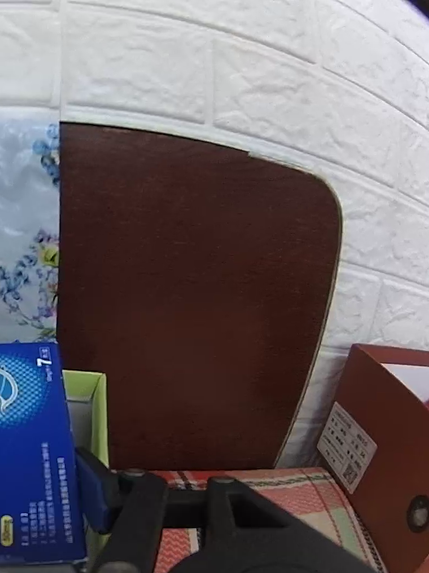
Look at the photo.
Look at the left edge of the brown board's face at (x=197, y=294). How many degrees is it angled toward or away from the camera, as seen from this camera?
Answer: toward by 20°
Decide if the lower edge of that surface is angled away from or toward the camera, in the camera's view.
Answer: away
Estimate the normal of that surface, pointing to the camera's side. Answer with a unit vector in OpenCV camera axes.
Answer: [0.37, 0.26, -0.89]
